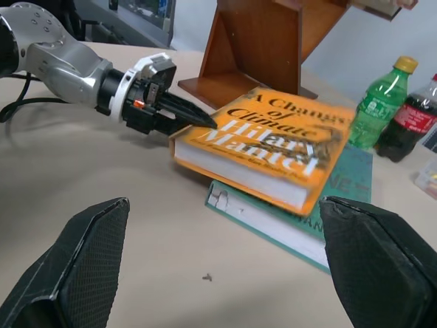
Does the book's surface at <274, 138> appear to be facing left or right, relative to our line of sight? right
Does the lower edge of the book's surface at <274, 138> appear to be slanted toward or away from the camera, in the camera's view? toward
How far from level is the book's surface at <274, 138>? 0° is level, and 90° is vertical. 11°
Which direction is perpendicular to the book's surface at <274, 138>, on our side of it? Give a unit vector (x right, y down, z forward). [0.09, -0.84, -0.54]
